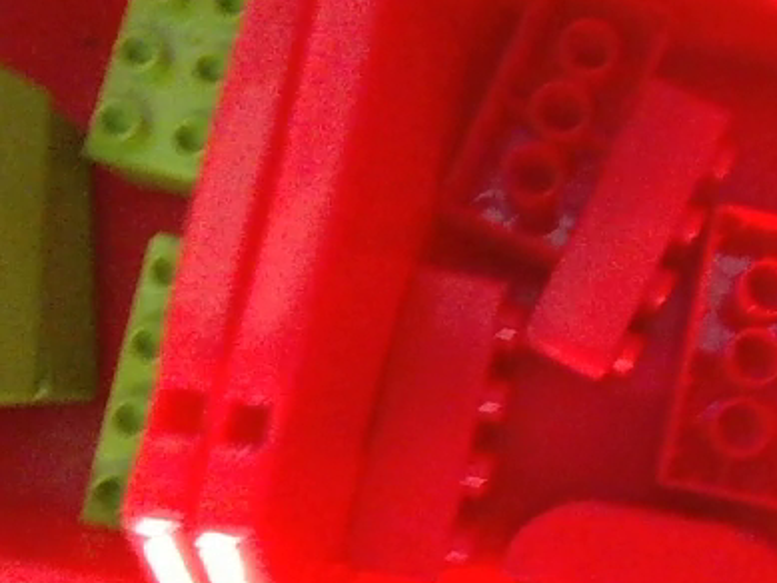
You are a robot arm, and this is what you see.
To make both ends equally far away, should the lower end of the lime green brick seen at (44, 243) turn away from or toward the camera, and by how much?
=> 0°
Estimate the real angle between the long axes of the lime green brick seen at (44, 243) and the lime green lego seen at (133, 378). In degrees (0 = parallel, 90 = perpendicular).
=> 14°
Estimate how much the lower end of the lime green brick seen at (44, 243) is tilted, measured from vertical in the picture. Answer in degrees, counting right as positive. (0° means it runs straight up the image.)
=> 3
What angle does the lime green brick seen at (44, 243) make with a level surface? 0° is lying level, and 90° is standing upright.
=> 12°
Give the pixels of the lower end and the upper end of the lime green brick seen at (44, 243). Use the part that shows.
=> (51, 402) and (35, 74)
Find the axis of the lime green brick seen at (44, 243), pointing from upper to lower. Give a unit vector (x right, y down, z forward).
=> x=-0.04, y=1.00, z=0.03
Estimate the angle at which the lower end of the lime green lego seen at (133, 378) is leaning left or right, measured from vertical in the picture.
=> Left by 14°
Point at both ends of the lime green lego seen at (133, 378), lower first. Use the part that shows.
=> (97, 526) and (167, 236)
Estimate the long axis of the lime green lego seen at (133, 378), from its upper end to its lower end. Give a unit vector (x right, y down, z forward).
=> x=-0.23, y=0.97, z=-0.11
